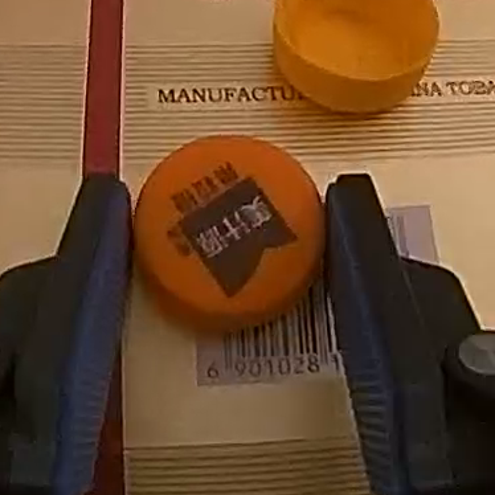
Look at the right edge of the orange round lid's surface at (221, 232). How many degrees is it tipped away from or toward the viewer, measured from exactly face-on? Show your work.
Normal (right, down, forward): x=0.08, y=-0.25, z=-0.97
Result: 3° away from the viewer
